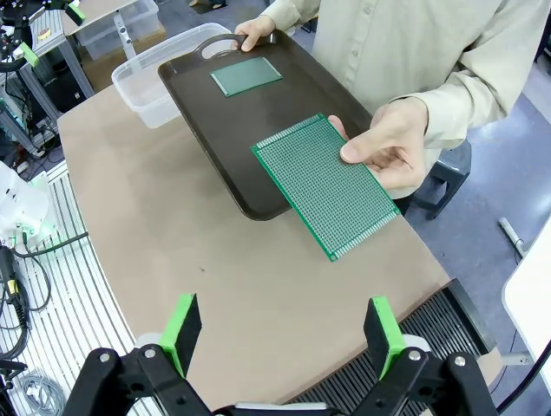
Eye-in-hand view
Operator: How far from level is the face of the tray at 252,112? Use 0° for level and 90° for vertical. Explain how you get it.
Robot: Normal (right, down, forward): (0.06, -0.44, -0.90)
Up: (0.03, -0.40, -0.91)
Result: 3°.
